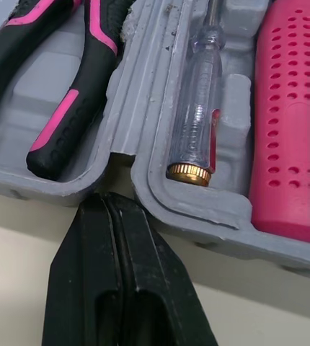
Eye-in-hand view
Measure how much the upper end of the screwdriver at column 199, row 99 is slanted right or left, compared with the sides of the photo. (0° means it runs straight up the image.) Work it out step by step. Ends: upper column 215, row 0; lower column 186, row 184
Result: 9 deg right
